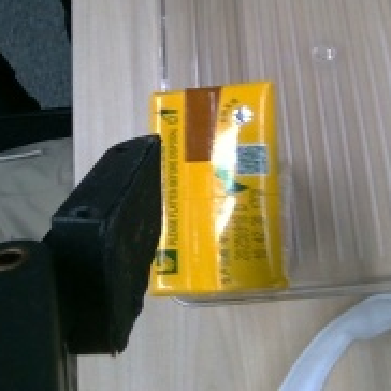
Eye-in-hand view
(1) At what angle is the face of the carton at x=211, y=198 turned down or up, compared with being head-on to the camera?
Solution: 7 deg up.
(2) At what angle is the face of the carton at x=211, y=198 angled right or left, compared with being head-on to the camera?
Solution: 9 deg left.
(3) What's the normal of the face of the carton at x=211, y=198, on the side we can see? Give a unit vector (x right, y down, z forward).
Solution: (-0.18, -0.14, -0.97)
